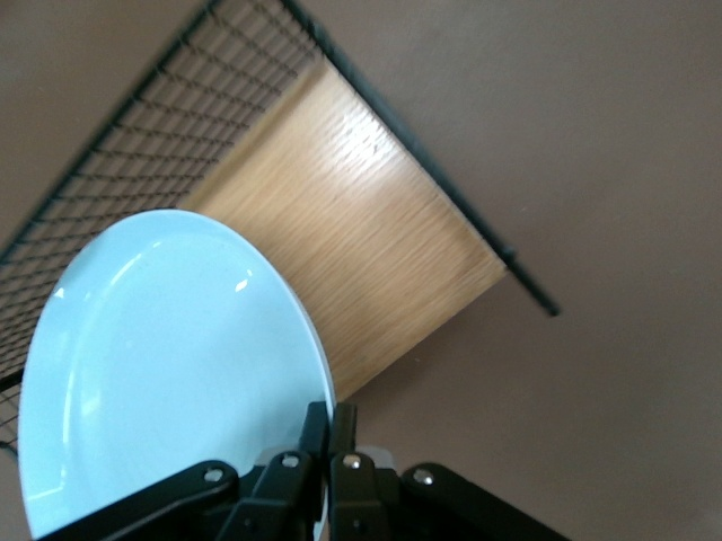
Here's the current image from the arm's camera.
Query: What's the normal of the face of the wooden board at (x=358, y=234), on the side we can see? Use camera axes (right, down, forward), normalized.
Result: x=-0.16, y=0.21, z=-0.96
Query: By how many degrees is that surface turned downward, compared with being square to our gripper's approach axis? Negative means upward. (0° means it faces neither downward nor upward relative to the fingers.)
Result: 6
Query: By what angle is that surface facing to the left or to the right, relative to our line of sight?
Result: Left by 9 degrees
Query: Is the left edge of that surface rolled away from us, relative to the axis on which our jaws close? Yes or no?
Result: Yes
